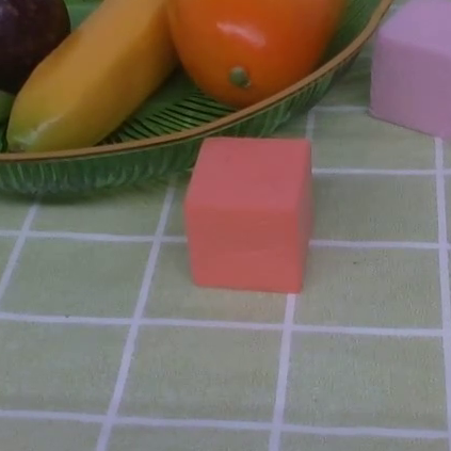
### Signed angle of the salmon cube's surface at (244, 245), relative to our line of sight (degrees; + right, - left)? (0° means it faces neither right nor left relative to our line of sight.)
-11

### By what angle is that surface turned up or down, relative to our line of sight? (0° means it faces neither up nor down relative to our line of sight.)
down by 43 degrees

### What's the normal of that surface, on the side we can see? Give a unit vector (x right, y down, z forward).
[-0.16, 0.65, -0.74]

